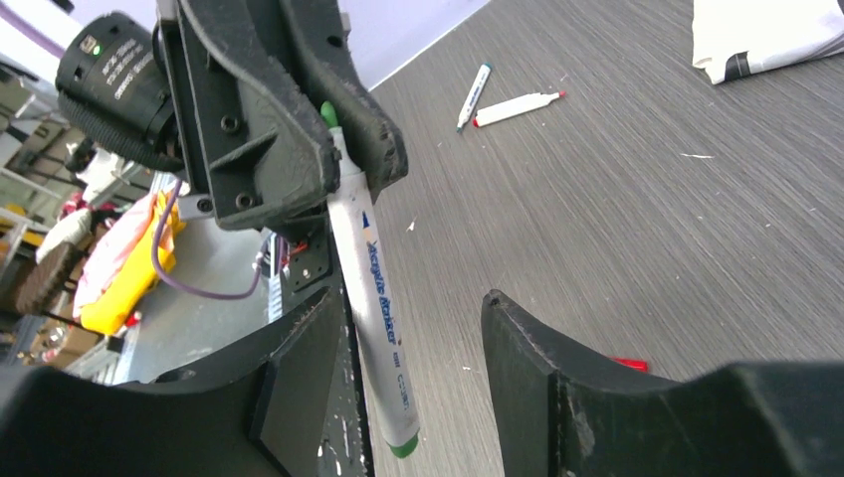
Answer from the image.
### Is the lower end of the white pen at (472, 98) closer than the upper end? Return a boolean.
true

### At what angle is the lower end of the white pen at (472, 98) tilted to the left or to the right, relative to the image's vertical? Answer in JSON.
{"direction": "left", "degrees": 24}

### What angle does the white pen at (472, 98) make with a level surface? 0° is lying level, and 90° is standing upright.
0 degrees

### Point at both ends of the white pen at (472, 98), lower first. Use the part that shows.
(457, 132) and (488, 63)

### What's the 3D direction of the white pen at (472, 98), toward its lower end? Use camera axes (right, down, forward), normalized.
[-0.38, 0.88, -0.29]

